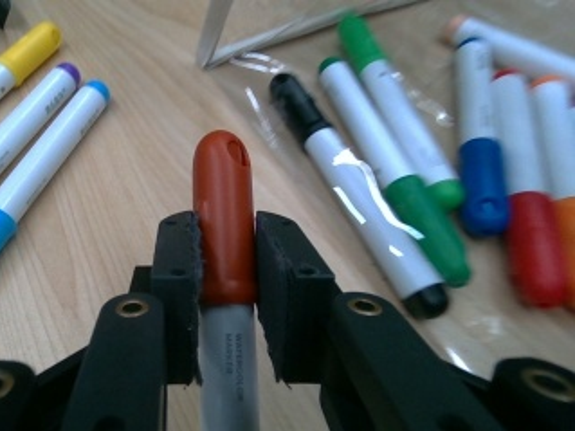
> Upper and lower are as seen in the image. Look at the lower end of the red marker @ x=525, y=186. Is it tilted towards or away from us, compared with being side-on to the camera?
towards us
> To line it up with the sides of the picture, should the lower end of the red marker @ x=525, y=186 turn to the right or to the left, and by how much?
turn it to the left by 9 degrees
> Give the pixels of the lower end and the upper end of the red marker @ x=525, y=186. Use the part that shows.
x=544, y=305 and x=508, y=69
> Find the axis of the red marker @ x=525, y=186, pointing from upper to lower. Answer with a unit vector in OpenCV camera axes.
(-0.19, 0.79, -0.58)
